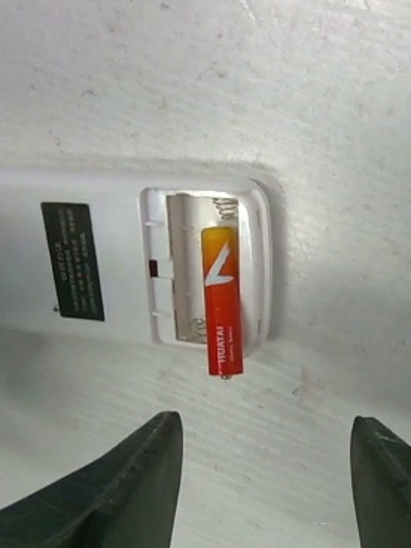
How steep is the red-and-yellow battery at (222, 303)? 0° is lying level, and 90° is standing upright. 15°
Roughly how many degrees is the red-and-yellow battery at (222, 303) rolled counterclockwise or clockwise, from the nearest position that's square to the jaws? counterclockwise by 4°
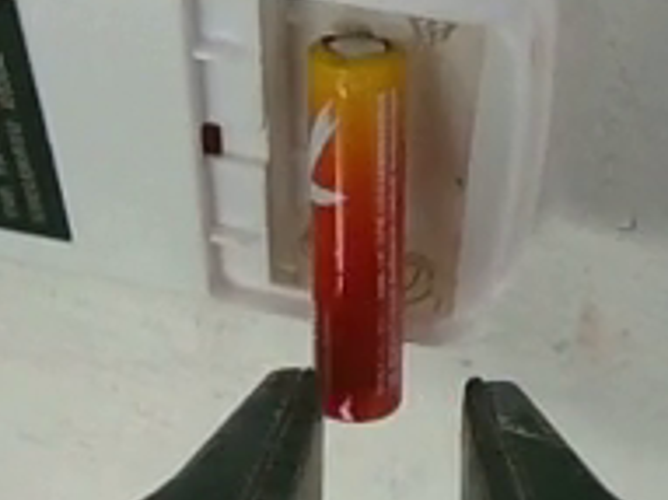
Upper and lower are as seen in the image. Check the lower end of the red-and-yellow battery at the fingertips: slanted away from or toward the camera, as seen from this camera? away from the camera
